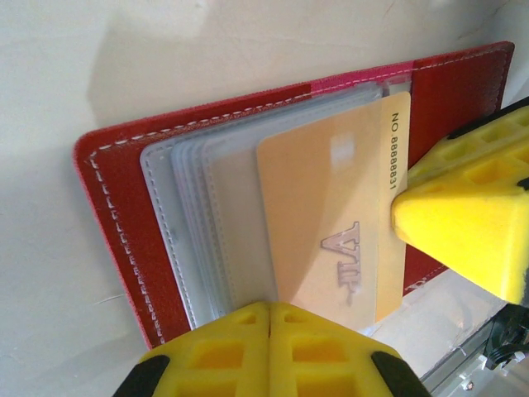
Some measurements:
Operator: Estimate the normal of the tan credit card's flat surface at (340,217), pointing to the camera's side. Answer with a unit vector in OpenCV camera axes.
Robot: (0.51, 0.34, -0.79)
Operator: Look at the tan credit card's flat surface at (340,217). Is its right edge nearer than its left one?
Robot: No
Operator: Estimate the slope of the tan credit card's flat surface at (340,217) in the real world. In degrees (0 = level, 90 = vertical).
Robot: 2 deg
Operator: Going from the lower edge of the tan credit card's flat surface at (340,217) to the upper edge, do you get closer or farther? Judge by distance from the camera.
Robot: Closer
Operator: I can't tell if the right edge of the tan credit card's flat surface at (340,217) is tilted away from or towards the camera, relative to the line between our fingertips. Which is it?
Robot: Away from the camera
